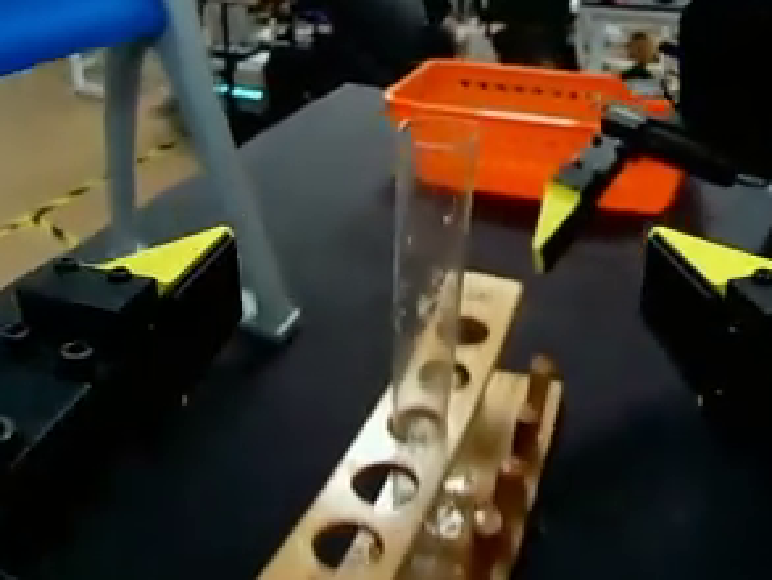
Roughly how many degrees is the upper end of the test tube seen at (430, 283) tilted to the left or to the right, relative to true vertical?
2 degrees right
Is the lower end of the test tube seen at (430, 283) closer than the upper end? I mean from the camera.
No
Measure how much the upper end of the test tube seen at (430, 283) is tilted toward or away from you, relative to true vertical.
2 degrees away
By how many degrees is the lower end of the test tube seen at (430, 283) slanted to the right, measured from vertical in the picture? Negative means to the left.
-3
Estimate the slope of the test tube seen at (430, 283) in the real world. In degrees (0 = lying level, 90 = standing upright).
87 degrees
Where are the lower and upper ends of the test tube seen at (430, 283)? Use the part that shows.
(421, 445) and (439, 118)
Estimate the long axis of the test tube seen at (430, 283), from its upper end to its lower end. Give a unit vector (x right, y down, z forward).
(-0.01, 0.79, 0.61)
